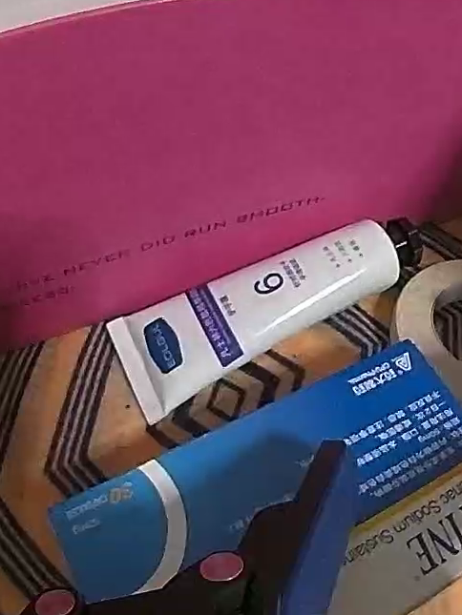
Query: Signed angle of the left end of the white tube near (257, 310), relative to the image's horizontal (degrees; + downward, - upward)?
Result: 28
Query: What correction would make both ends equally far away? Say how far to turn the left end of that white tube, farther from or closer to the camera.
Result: turn it farther from the camera by 8°
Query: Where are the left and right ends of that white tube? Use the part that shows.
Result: (125, 382) and (393, 242)
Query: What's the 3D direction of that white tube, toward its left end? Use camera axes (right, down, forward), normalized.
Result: (-0.89, 0.45, -0.09)
